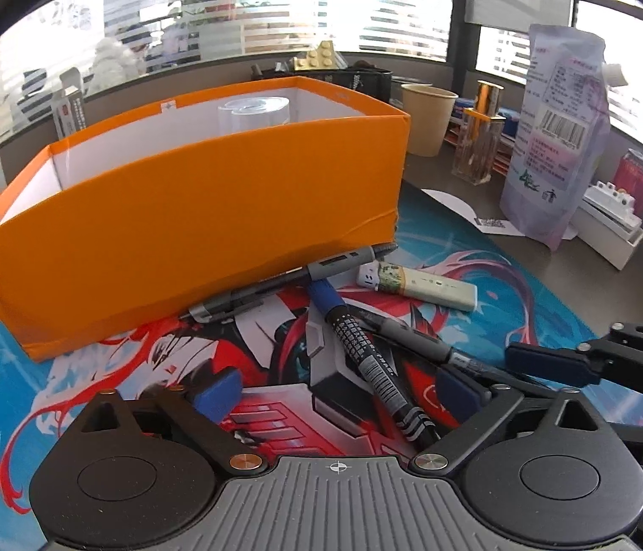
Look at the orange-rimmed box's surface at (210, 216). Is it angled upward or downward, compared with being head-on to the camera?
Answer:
Down.
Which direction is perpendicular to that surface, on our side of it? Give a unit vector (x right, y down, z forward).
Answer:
(0.42, 0.61, -0.67)
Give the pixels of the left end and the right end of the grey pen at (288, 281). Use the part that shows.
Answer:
(181, 322) and (396, 243)
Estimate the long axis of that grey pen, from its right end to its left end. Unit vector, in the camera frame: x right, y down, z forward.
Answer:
(-0.93, 0.34, -0.14)
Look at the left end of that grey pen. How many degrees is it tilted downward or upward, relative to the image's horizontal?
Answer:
Down by 20 degrees.
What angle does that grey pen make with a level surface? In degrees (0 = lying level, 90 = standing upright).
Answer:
9 degrees.
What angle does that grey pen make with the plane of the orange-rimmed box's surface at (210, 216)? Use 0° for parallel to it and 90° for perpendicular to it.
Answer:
5 degrees.
